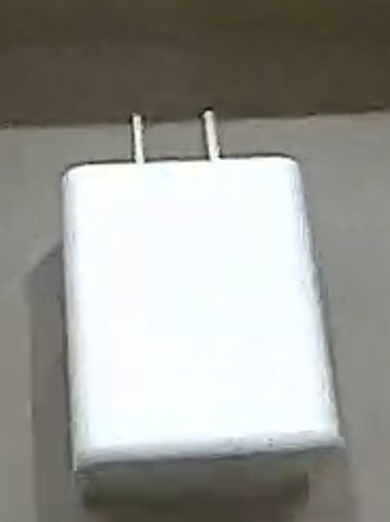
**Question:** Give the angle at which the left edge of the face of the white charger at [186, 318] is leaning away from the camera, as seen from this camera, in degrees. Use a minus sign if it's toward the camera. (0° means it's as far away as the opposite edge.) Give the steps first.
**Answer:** Normal (right, down, forward): [0.11, -0.41, -0.90]
Result: -6

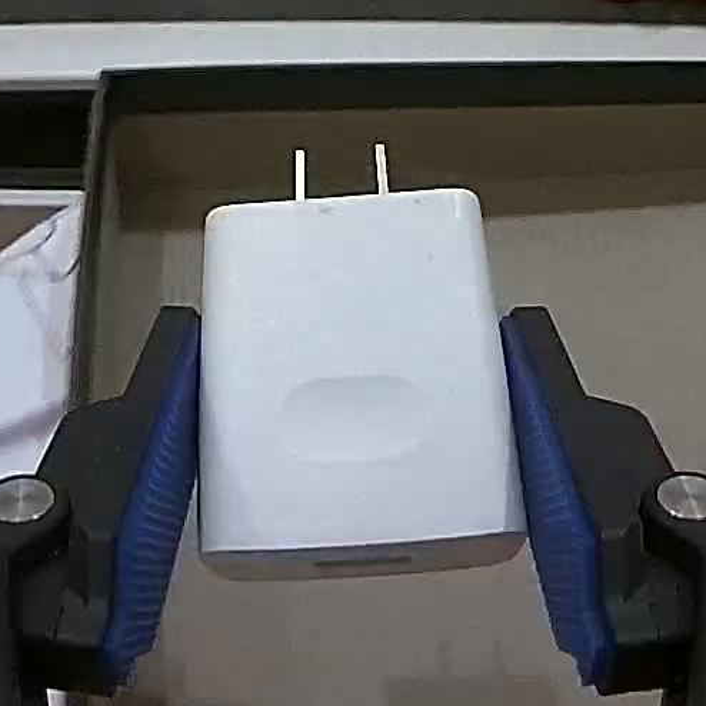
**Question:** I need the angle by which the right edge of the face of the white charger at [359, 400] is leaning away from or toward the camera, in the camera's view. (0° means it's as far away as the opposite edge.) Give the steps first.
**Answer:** Normal (right, down, forward): [-0.08, -0.29, -0.96]
Result: 4° toward

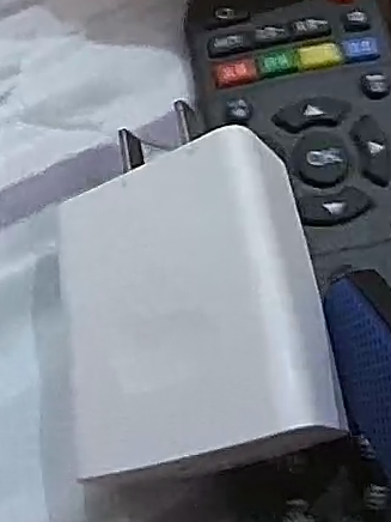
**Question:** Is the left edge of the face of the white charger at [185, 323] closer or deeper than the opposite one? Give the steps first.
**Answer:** Normal (right, down, forward): [-0.46, -0.31, -0.83]
Result: deeper

